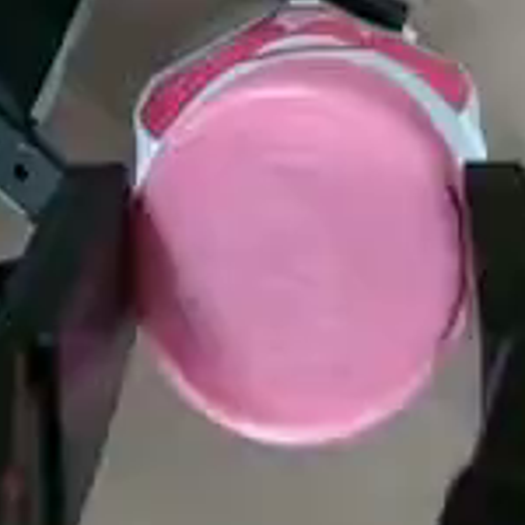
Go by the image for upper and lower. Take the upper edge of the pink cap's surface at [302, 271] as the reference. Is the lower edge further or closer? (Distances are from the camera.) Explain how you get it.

Normal (right, down, forward): [-0.09, 0.25, -0.96]
Result: further

